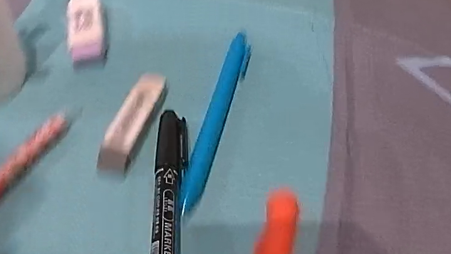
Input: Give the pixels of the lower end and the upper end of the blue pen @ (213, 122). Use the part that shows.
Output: (182, 212) and (244, 33)
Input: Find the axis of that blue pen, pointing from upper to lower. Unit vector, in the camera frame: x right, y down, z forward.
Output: (-0.23, 0.71, -0.66)
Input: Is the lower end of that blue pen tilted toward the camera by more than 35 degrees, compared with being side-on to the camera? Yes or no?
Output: Yes
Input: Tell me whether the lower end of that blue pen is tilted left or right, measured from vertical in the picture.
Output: Left
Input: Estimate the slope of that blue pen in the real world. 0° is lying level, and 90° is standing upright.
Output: 1 degree
